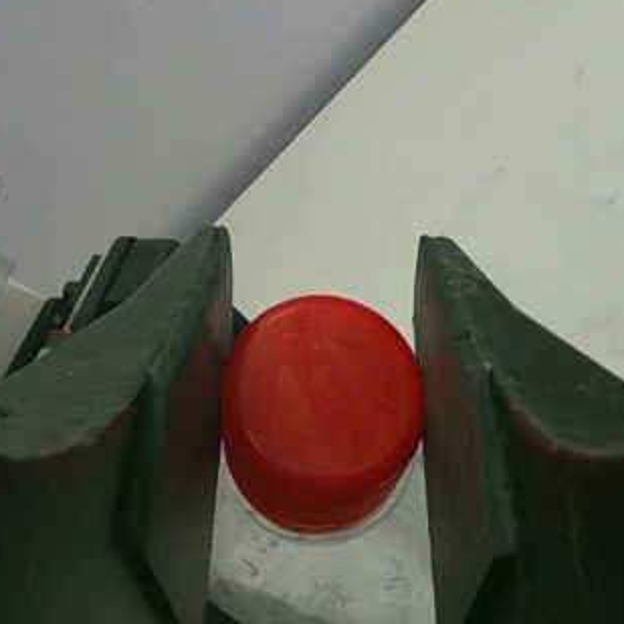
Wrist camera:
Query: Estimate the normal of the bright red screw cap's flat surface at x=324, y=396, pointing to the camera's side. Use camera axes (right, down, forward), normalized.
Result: [0.02, -0.42, -0.91]
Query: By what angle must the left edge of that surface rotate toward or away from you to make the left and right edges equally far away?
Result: Turn it away from me by 2°.
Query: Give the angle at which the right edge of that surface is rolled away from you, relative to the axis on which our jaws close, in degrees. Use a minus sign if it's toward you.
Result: 2
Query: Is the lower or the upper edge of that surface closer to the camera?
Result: The lower edge.
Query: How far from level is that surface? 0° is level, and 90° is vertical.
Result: 22°.
